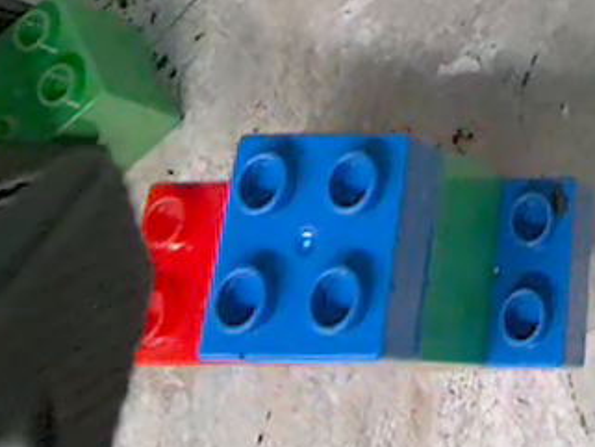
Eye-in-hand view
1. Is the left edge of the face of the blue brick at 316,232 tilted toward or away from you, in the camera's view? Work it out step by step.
Normal (right, down, forward): x=-0.24, y=-0.05, z=-0.97
Result: Away.
